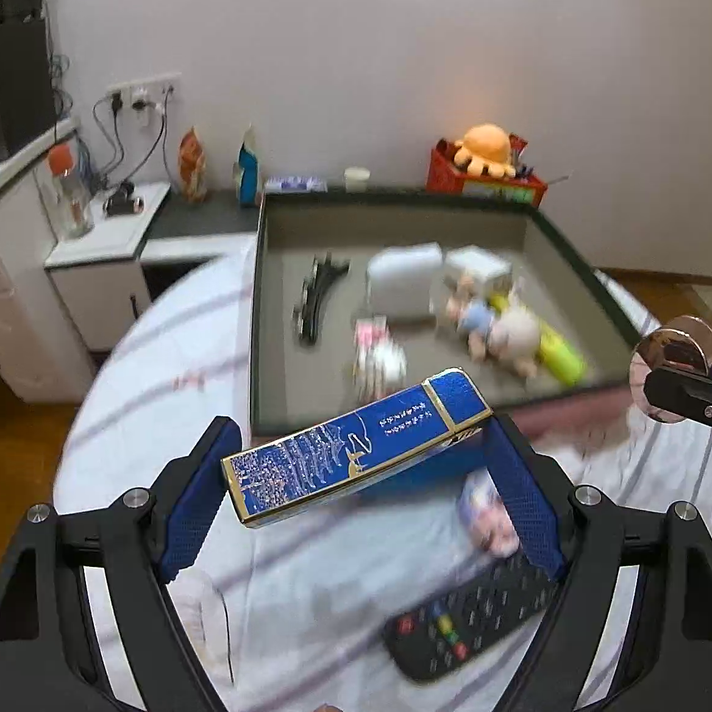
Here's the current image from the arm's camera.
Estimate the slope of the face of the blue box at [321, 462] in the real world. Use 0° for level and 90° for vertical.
7°
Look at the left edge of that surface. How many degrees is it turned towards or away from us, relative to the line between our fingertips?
towards us by 5°
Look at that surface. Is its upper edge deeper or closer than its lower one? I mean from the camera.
deeper
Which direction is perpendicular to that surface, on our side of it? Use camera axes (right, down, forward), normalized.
[0.10, -0.53, -0.84]
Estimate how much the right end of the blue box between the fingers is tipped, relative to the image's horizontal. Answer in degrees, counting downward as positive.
-23
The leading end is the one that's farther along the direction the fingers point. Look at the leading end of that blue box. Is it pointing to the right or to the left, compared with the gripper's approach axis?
to the right
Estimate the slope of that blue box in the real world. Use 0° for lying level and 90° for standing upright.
4°
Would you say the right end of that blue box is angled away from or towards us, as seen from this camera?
away from us
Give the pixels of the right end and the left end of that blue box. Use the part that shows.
[482, 391] and [229, 497]
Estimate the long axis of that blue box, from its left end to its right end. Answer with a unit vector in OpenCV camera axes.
[0.90, -0.32, 0.29]
